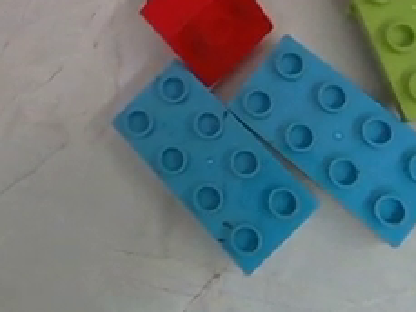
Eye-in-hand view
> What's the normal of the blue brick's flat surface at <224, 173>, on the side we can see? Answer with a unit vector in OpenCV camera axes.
x=-0.09, y=-0.02, z=-1.00
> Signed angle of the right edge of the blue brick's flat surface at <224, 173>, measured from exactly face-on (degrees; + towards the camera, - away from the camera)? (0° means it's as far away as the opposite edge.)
4
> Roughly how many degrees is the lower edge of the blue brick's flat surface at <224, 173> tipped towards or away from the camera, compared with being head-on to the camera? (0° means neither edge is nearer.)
0°
